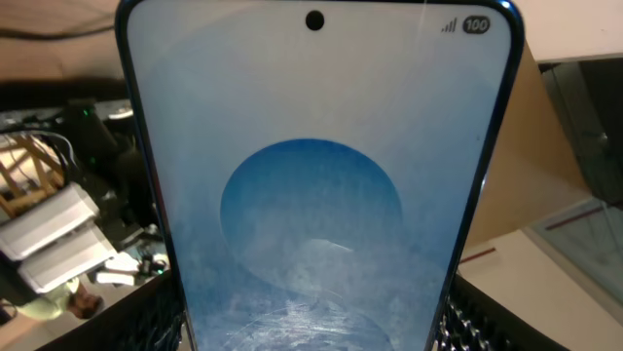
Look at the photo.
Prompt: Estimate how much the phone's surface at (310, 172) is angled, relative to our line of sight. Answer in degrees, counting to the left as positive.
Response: 3

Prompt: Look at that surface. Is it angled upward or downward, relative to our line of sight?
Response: down

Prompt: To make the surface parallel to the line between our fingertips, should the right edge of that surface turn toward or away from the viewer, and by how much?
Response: turn it 2 deg away from the viewer

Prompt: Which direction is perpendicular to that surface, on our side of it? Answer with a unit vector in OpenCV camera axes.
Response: x=-0.04, y=0.41, z=-0.91

